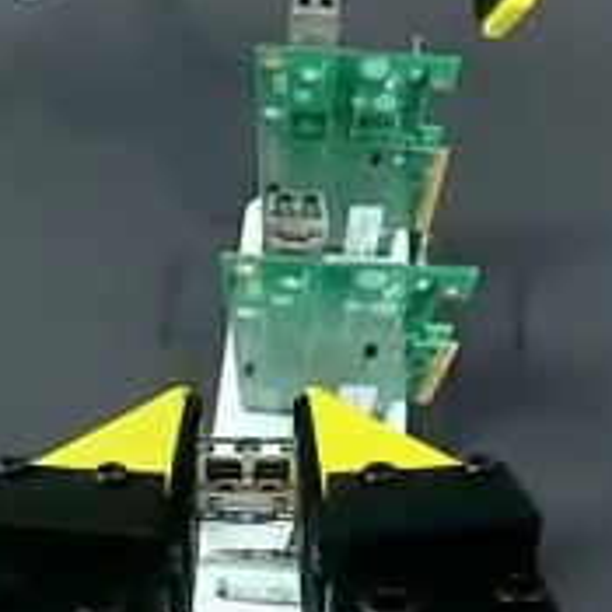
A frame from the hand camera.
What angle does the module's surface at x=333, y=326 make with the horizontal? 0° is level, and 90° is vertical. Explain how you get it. Normal (right, down, forward): [-0.04, 0.83, -0.56]
Up: [0.02, -0.45, -0.89]
Result: 83°
